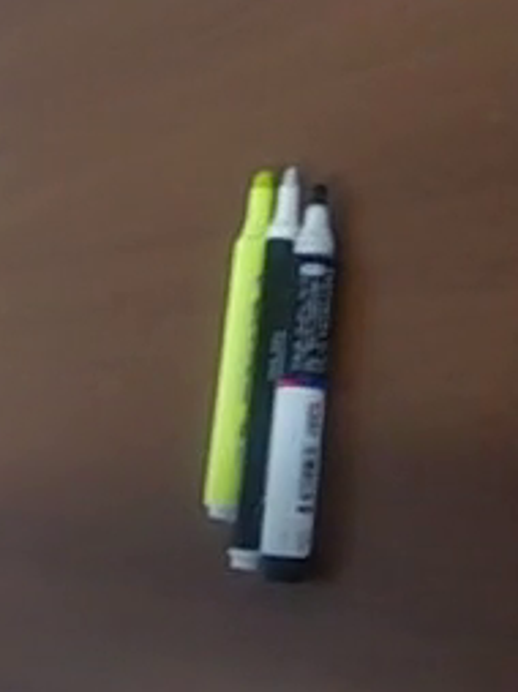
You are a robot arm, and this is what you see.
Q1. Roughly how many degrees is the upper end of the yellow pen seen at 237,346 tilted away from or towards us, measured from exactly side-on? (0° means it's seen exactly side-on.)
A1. Away from us by 6 degrees.

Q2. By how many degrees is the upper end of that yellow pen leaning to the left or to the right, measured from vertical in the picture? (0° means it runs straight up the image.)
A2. To the right by 7 degrees.

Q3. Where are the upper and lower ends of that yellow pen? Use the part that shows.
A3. 258,171 and 215,520

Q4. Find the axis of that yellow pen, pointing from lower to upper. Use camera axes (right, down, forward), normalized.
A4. (0.12, -0.99, 0.10)

